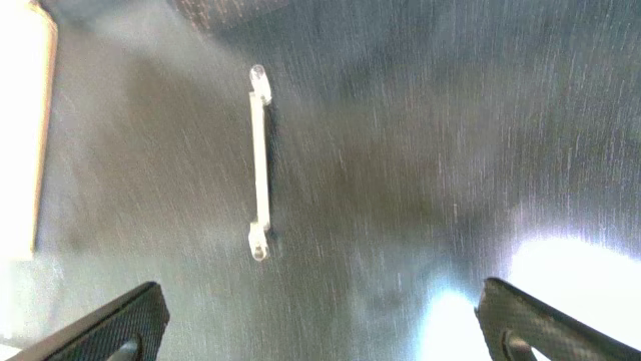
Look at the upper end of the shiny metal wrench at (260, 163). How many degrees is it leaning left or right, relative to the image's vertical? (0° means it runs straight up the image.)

Left by 1°

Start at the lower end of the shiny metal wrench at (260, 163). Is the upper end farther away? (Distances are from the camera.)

Yes

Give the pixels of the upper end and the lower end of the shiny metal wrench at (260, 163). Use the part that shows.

(258, 64) and (262, 260)

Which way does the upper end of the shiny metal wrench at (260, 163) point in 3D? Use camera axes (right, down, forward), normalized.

x=-0.06, y=-0.98, z=0.21

